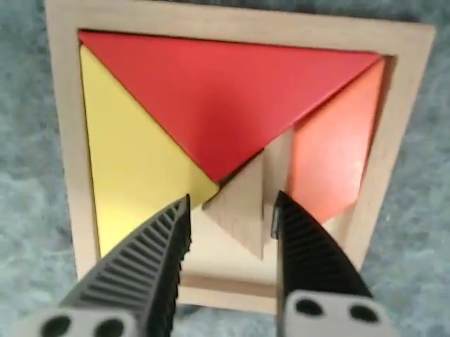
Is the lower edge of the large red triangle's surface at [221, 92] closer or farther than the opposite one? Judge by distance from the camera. farther
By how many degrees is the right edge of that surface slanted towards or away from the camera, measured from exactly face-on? 4 deg towards the camera
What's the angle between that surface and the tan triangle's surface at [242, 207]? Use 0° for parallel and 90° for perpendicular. 16 deg
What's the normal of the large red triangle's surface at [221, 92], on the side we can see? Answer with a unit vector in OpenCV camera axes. [-0.05, 0.43, -0.90]
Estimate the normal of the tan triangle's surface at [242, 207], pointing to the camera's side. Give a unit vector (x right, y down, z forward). [-0.30, 0.30, -0.90]
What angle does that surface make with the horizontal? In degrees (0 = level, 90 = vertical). 16 deg
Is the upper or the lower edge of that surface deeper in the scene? the lower edge
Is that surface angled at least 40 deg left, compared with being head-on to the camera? no
